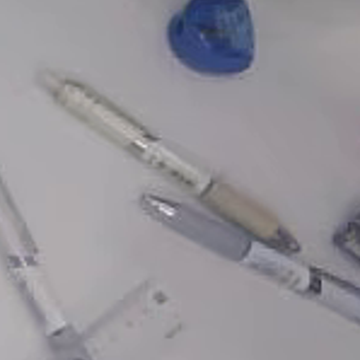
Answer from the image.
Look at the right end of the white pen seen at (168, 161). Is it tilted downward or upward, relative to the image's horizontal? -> down
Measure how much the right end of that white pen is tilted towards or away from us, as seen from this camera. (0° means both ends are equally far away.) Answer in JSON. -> {"direction": "away", "degrees": 10}
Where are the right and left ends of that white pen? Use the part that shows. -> (300, 250) and (40, 74)
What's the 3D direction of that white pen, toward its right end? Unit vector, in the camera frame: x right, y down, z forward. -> [0.81, 0.56, 0.18]
